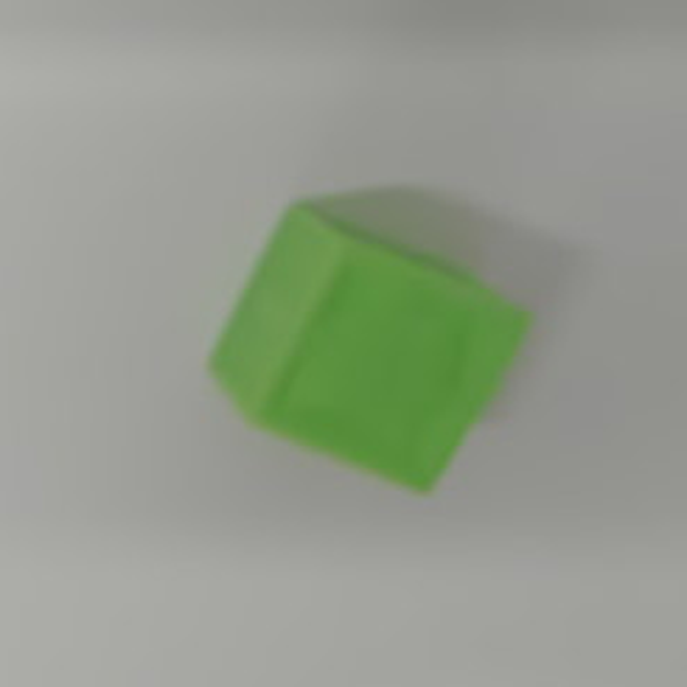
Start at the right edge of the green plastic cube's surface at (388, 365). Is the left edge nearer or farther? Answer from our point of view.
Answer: nearer
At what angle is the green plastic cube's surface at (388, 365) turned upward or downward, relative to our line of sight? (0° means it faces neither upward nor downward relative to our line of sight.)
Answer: 14° downward
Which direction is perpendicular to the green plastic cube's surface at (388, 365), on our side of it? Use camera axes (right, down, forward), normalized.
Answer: [0.30, 0.22, -0.93]
